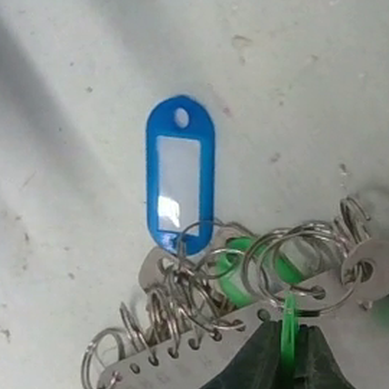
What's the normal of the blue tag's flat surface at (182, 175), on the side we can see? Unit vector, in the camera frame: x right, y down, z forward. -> x=-0.57, y=0.18, z=-0.80
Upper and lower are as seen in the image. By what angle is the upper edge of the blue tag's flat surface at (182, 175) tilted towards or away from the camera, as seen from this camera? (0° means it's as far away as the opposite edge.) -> 11 degrees towards the camera
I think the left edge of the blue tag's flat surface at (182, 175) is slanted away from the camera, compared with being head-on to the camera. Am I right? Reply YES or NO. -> YES
